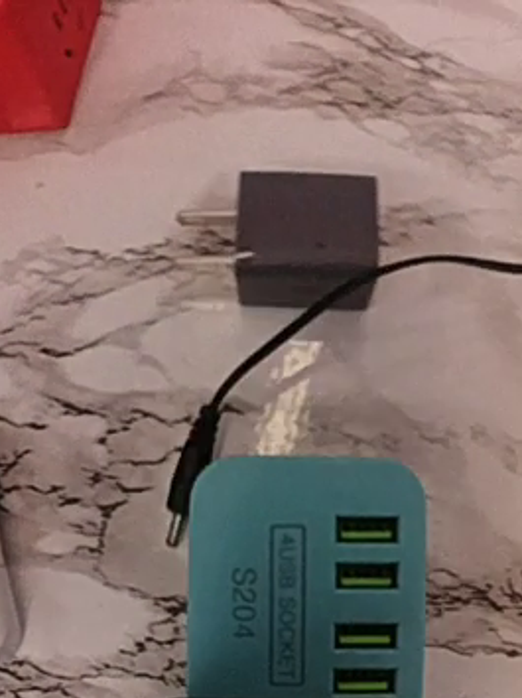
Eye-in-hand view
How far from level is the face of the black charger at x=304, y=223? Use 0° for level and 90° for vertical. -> 0 degrees.
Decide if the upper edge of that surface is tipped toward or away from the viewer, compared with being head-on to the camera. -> Away.
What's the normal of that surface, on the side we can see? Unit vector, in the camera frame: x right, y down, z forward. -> [-0.03, -0.29, -0.96]
